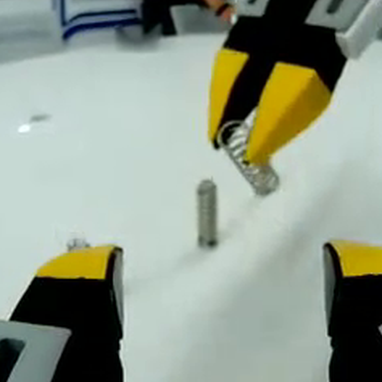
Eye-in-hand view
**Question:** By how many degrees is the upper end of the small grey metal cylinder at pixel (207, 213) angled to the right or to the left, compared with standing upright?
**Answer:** 1° left.

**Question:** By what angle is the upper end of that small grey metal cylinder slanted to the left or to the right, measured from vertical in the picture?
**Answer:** 1° left.

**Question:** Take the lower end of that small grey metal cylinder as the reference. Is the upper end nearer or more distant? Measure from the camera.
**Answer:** Nearer.

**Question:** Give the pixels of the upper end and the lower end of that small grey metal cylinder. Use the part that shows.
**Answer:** (206, 179) and (208, 247)

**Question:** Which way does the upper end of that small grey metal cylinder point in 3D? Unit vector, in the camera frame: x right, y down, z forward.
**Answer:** x=-0.03, y=-0.85, z=-0.52

